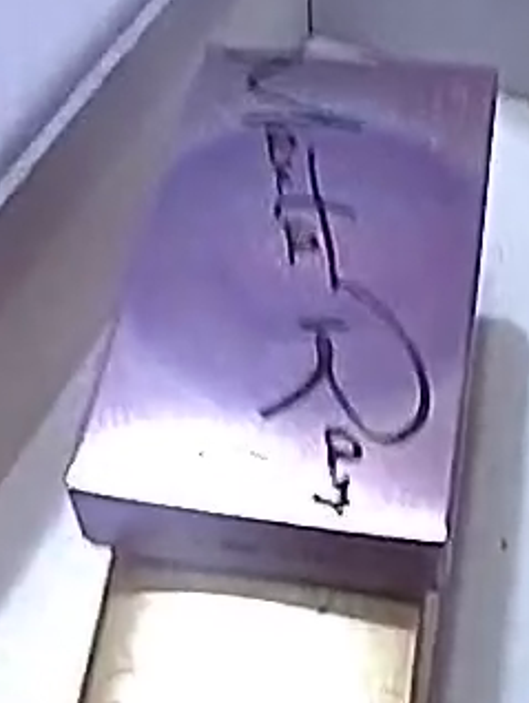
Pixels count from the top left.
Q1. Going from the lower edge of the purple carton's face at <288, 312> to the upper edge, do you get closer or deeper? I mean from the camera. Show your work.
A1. Normal (right, down, forward): (-0.02, -0.58, -0.82)
Result: Deeper.

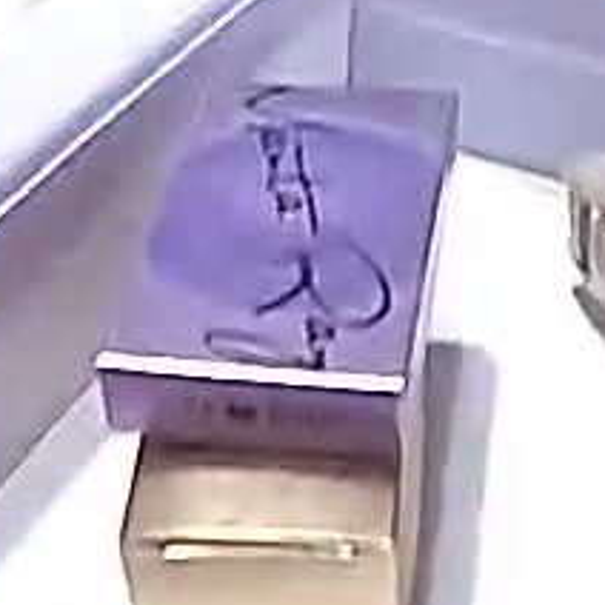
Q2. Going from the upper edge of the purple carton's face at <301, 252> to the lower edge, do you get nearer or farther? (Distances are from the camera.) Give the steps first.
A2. Normal (right, down, forward): (-0.03, -0.78, -0.62)
Result: Nearer.

